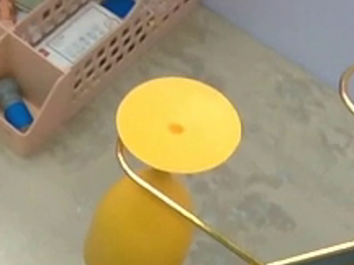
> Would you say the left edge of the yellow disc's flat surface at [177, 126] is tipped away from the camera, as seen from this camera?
no
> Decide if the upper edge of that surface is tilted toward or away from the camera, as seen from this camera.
away
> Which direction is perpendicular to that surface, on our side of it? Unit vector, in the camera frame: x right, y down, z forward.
(0.19, -0.61, -0.77)
